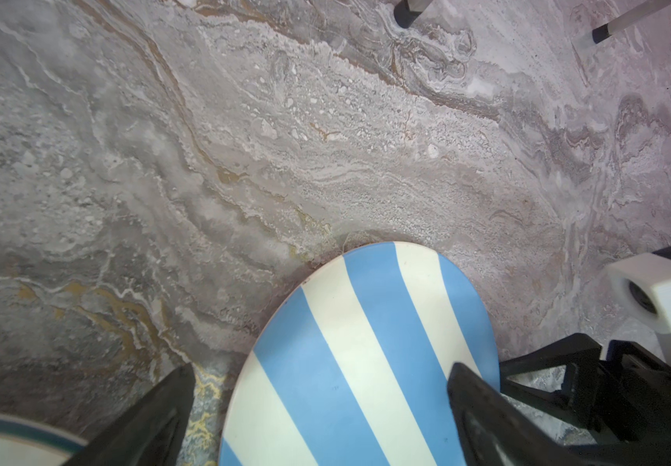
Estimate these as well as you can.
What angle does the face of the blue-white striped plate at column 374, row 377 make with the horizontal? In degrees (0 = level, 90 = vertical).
1°

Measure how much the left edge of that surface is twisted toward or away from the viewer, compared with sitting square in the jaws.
toward the viewer by 25°

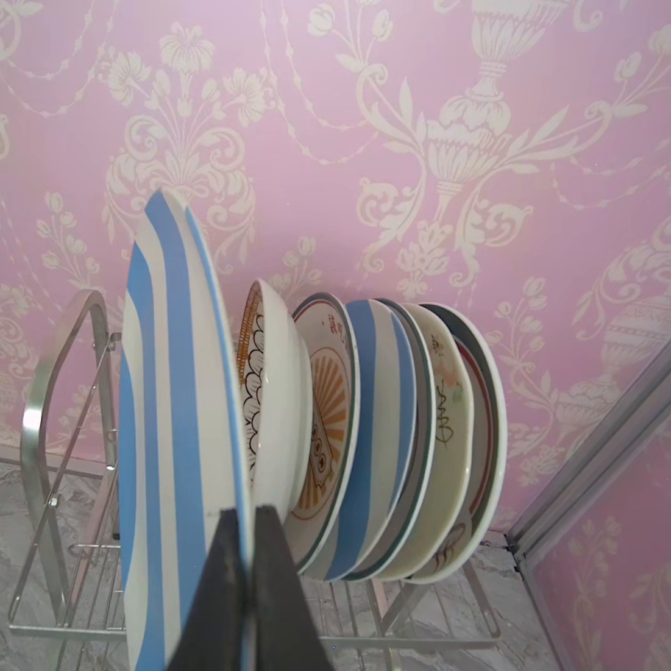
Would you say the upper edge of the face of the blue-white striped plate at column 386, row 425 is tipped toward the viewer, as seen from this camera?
no

